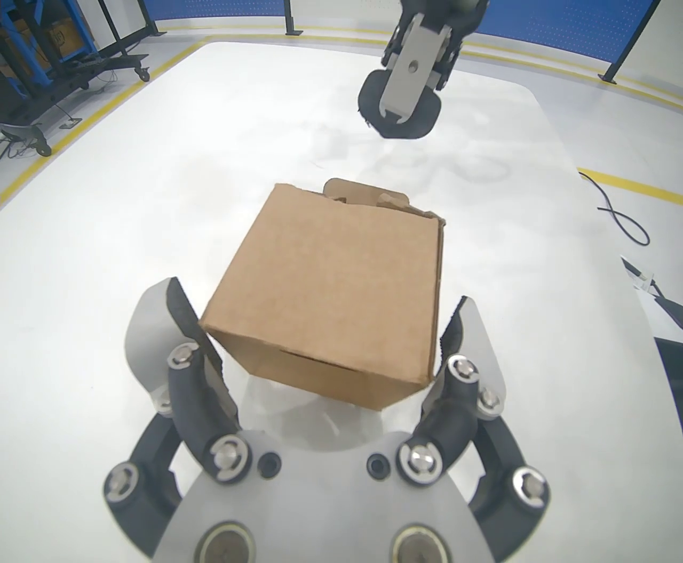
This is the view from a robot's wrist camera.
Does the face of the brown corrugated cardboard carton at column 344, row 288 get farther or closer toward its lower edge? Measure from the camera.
closer
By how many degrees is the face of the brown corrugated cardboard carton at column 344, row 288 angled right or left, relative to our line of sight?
right by 6 degrees
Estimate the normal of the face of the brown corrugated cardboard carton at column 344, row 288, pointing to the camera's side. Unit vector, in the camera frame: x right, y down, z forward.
x=0.08, y=-0.56, z=-0.83
